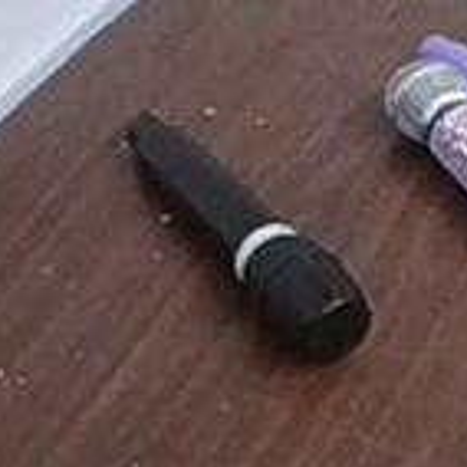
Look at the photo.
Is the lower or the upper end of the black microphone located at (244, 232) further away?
Upper.
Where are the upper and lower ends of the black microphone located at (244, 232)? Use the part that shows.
(133, 119) and (352, 348)
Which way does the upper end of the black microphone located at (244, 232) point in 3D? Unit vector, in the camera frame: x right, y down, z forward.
x=-0.42, y=-0.47, z=0.78
